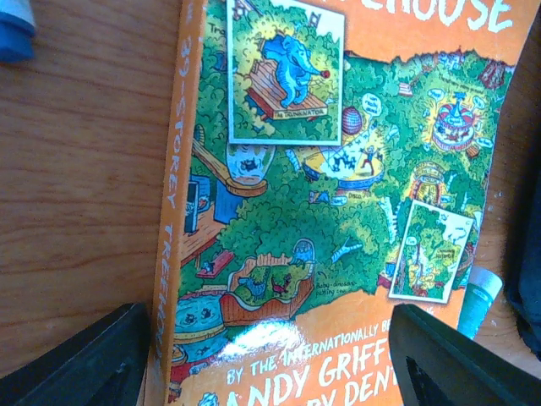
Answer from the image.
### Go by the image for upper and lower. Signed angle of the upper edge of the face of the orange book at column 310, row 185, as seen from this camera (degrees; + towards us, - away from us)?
6

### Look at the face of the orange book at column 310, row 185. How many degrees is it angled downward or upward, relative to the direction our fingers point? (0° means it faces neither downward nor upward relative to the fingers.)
Upward by 16°.

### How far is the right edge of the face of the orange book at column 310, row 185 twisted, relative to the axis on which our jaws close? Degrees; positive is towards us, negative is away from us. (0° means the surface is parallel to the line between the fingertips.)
-28

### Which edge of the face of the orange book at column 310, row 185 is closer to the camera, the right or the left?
The left edge.

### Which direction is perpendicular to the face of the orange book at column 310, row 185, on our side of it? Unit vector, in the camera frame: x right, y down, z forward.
[0.47, 0.13, -0.87]

